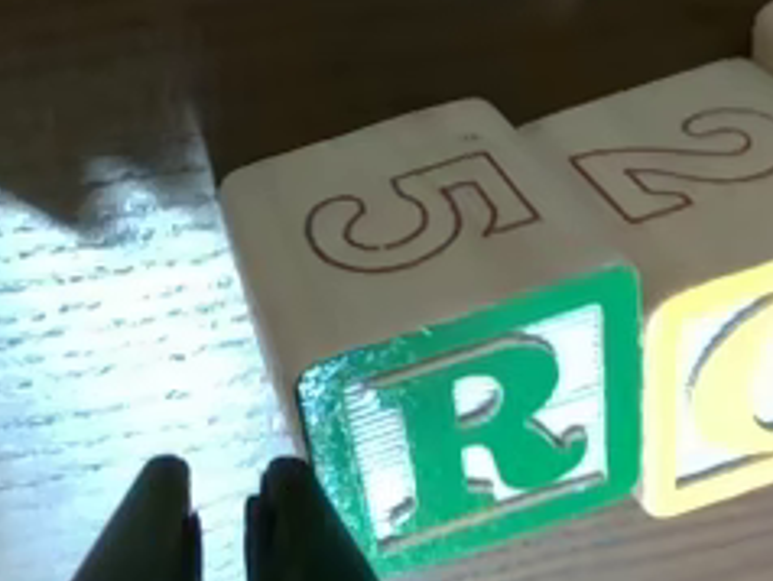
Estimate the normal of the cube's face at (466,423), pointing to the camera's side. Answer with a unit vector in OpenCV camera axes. x=0.28, y=0.50, z=-0.82
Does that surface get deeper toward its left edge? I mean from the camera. no
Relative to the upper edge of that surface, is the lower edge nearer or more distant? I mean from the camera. more distant
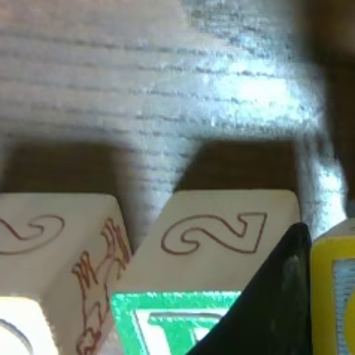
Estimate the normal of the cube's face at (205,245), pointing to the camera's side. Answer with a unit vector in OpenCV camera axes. x=-0.17, y=-0.81, z=-0.55
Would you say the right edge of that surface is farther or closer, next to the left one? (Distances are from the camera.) closer
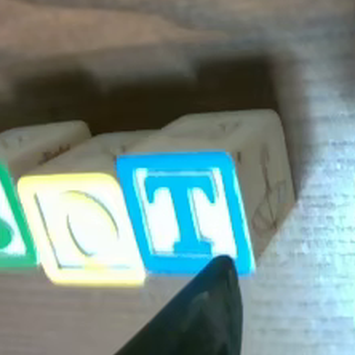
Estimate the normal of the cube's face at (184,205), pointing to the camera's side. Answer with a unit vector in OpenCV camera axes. x=-0.48, y=0.38, z=-0.79
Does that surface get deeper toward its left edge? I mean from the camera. yes
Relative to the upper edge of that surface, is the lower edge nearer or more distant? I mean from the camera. more distant
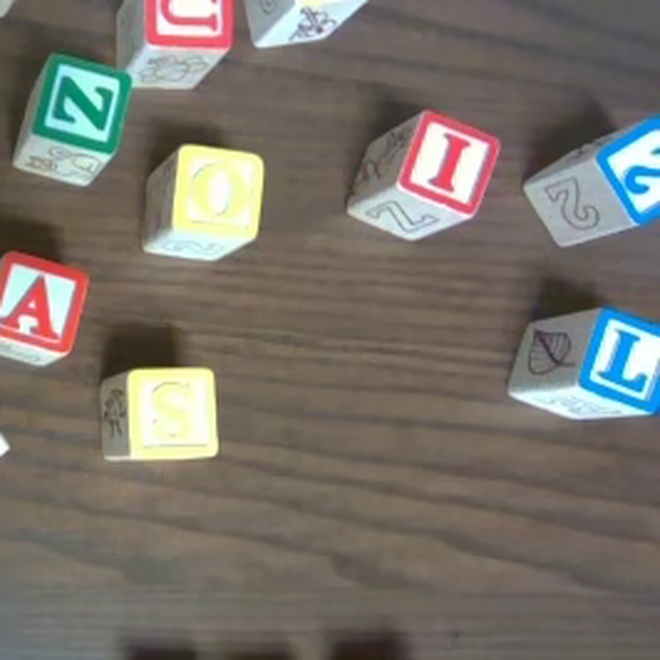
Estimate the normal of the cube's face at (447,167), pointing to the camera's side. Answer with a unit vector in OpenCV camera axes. x=0.51, y=-0.14, z=-0.85
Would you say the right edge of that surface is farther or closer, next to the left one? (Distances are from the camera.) farther
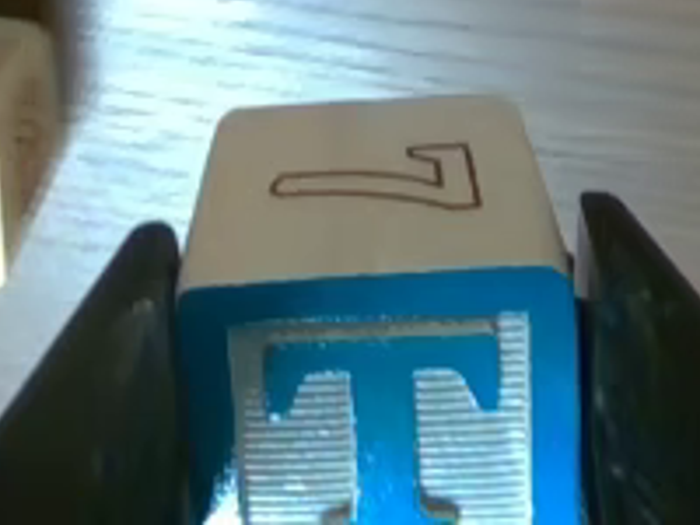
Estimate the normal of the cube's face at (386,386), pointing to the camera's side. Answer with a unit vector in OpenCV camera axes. x=0.02, y=0.51, z=-0.86
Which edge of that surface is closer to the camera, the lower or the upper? upper
